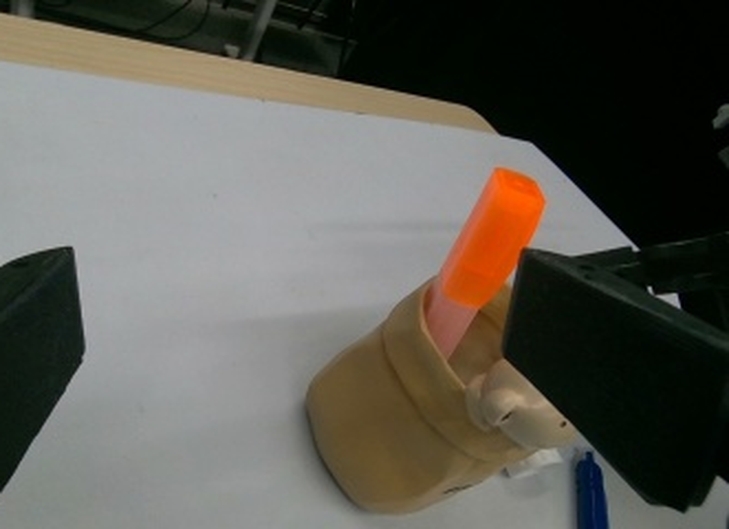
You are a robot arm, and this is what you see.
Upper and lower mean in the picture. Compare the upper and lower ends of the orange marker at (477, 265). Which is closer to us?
upper
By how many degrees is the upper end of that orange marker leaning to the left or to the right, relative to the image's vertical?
31° right
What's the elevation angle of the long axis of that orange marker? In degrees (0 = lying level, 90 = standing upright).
73°
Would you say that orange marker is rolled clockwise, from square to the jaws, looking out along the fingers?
yes
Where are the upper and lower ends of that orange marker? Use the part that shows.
(531, 177) and (427, 347)
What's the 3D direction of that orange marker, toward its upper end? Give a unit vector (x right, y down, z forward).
x=0.38, y=-0.82, z=-0.43
